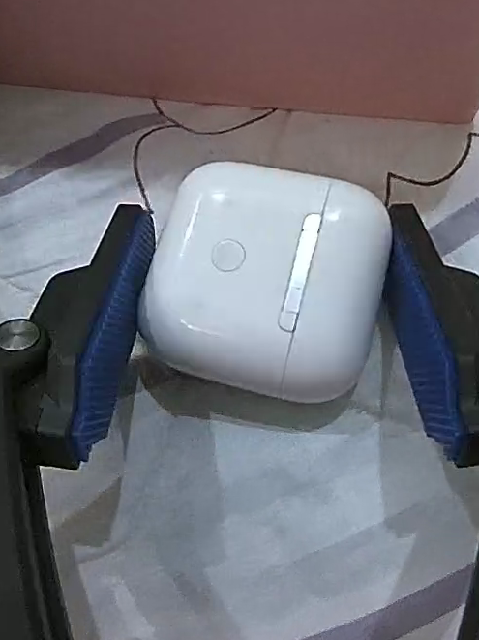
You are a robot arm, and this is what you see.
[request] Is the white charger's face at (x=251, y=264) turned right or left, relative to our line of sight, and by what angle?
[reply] Left by 11 deg.
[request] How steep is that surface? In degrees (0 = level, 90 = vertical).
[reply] 3 deg.
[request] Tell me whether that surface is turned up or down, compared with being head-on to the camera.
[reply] Up.
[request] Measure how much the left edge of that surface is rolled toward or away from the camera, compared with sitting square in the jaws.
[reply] Away from the camera by 9 deg.
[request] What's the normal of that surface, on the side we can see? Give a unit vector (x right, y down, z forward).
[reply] [-0.19, -0.18, -0.96]
